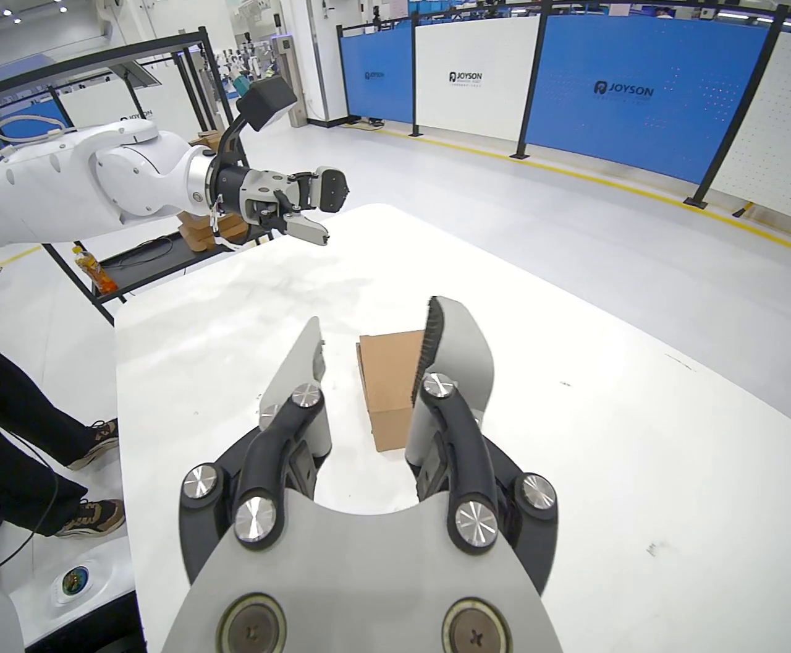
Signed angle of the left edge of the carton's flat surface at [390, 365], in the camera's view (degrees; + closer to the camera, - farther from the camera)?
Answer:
0
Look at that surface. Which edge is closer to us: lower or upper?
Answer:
Lower
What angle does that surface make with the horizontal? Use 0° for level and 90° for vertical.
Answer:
8°
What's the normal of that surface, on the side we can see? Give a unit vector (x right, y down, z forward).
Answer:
x=0.01, y=-0.61, z=-0.79
